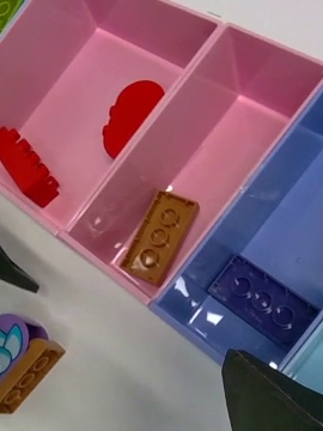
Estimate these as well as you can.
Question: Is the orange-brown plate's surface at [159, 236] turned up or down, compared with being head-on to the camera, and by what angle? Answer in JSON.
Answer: {"direction": "up", "degrees": 18}

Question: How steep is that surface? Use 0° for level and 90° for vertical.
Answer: 3 degrees

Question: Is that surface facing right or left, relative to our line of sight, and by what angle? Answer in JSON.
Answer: {"direction": "left", "degrees": 15}

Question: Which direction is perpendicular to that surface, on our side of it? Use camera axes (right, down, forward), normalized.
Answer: x=-0.24, y=-0.34, z=-0.91

